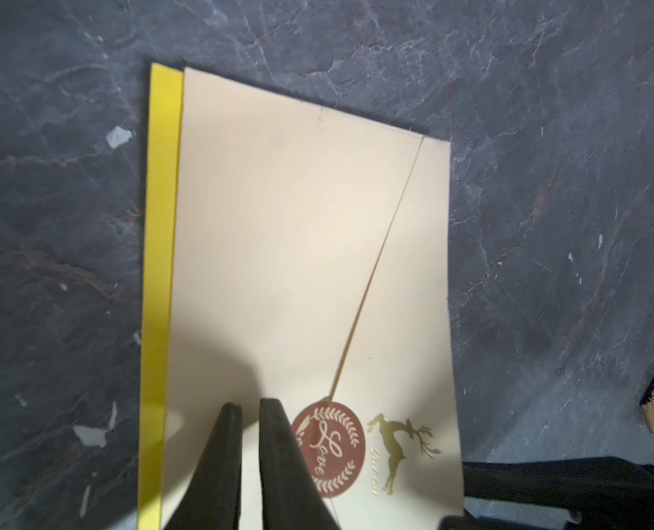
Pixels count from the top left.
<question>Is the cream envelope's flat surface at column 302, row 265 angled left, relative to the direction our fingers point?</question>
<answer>no</answer>
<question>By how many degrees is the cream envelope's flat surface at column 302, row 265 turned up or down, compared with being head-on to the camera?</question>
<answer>down by 6°</answer>
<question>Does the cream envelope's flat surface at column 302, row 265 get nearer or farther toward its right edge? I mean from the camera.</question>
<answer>farther</answer>
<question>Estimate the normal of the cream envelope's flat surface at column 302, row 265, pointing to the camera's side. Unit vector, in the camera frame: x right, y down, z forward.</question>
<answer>[0.63, 0.08, -0.78]</answer>
